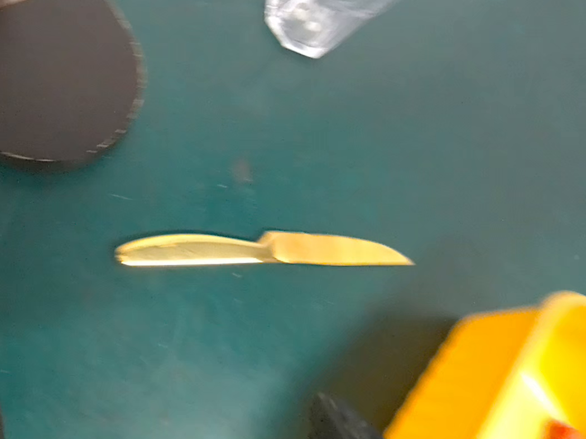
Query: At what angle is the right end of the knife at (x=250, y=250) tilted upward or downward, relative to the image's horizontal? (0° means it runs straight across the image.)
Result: 1 degree down.
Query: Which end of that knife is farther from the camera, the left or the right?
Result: Right.
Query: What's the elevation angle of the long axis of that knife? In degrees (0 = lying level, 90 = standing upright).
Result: 1 degree.
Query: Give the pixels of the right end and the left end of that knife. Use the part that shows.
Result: (x=412, y=251) and (x=115, y=249)
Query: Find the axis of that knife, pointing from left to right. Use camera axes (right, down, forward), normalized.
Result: x=0.80, y=0.03, z=0.61
